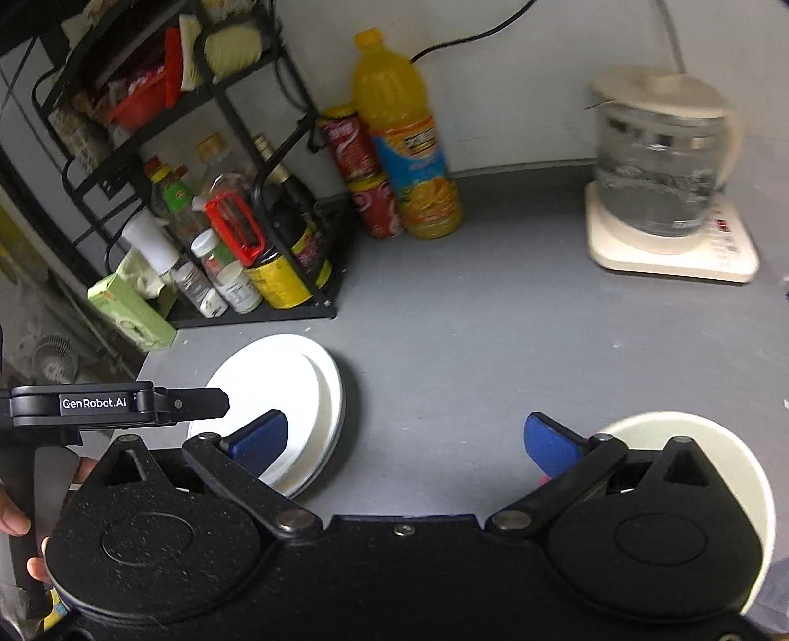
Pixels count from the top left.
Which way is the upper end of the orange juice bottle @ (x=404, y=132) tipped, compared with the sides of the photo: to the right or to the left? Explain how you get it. Ends: upper (x=364, y=31); lower (x=440, y=236)
Result: Left
